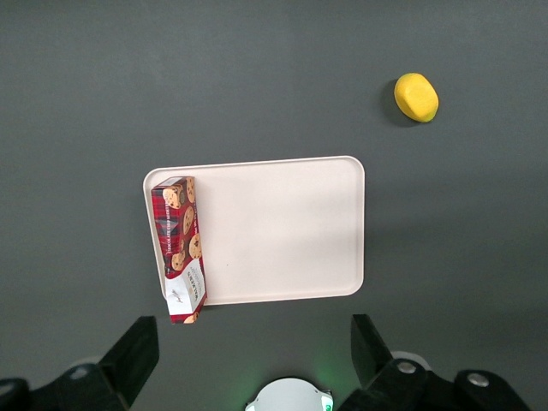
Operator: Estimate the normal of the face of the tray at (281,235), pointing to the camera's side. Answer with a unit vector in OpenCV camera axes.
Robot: [0.01, 0.27, -0.96]
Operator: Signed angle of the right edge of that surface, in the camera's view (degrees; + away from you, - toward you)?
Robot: 2
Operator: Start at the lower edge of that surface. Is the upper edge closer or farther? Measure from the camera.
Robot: Closer.
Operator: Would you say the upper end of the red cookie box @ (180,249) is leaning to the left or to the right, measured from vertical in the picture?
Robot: To the left.
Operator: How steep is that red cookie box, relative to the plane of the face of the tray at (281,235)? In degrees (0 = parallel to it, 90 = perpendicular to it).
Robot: 3 deg.
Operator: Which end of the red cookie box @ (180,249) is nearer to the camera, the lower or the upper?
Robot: The upper end.
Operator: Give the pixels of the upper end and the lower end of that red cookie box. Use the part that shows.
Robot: (169,177) and (191,322)
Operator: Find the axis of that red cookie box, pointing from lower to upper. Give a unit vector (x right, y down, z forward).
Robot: [-0.04, -0.95, -0.32]
